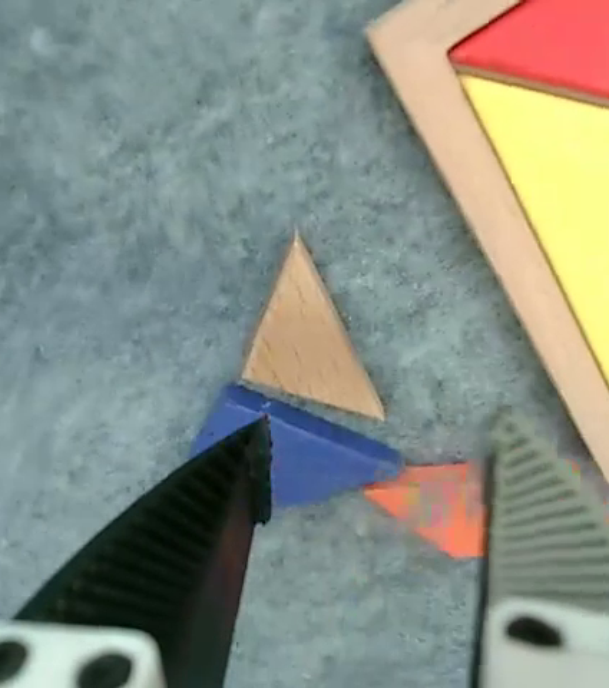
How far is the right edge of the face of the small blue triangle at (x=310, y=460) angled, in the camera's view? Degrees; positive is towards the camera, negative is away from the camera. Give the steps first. Normal (right, down, forward): x=0.01, y=0.51, z=-0.86
Result: -1
